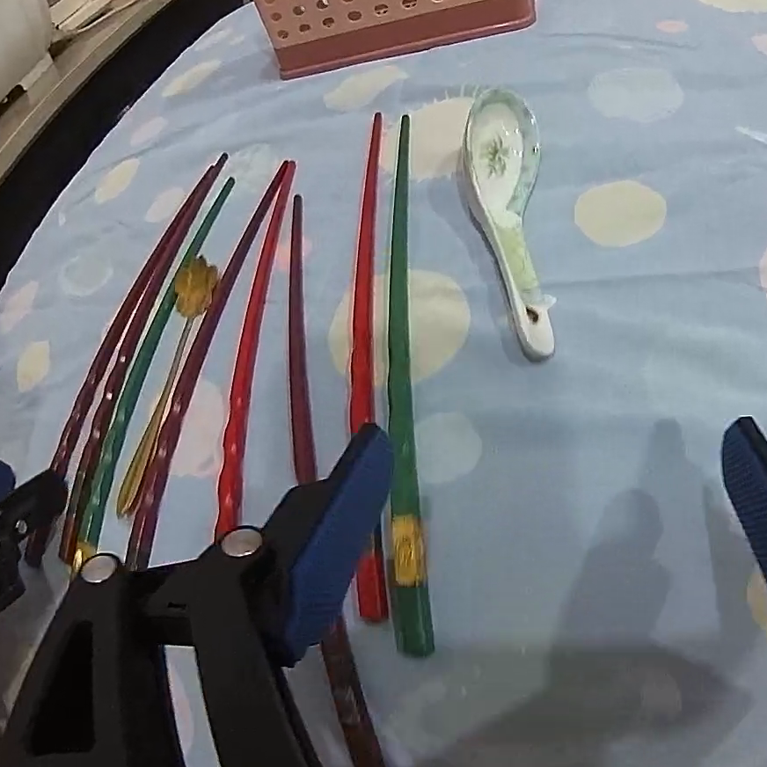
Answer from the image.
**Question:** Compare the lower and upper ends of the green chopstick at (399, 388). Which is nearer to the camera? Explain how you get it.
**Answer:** Ends: upper (407, 115); lower (419, 657)
Axis, lower to upper (right, down, forward): [0.01, -0.85, 0.52]
Result: lower

